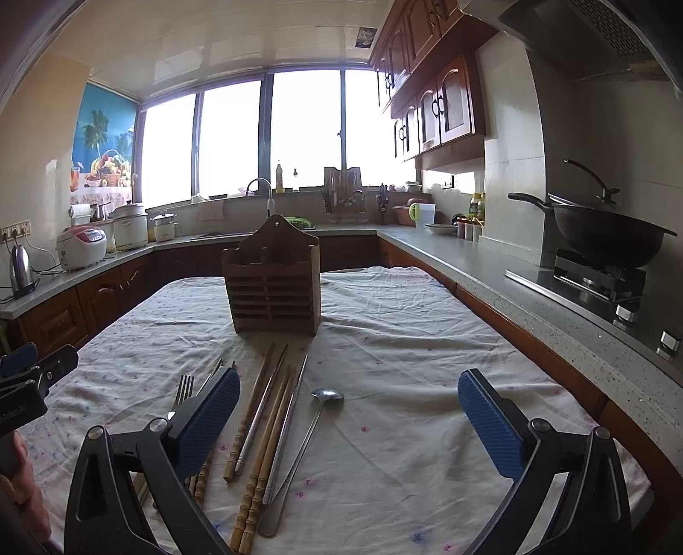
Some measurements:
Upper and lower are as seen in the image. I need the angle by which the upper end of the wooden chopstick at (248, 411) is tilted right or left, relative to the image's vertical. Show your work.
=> Ends: upper (274, 342); lower (226, 480)
Result: 19 degrees right
